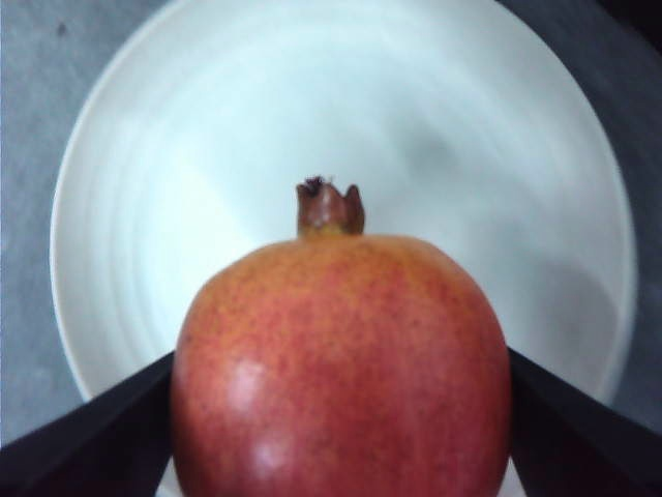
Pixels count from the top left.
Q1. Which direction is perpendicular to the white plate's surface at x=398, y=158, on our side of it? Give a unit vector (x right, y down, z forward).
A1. x=-0.19, y=0.07, z=-0.98

